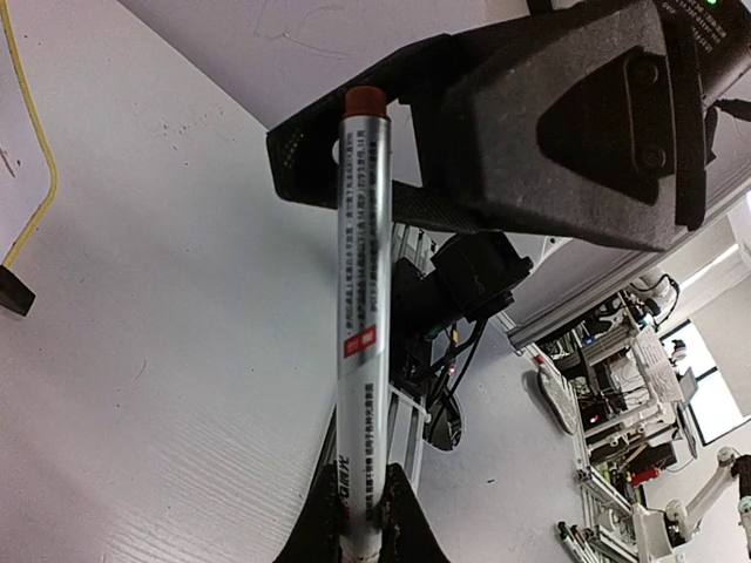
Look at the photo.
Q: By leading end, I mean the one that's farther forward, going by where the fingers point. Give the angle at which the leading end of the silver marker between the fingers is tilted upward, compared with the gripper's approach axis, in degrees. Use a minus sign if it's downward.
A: 64
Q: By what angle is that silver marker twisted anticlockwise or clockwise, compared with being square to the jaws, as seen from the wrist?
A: 1° clockwise
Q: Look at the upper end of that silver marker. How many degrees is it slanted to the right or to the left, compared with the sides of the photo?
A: 1° right
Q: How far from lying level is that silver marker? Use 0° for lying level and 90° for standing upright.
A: 33°
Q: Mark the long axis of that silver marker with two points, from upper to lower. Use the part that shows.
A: (367,87) and (362,562)
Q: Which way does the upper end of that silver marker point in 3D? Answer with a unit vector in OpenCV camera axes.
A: x=0.01, y=-1.00, z=-0.02
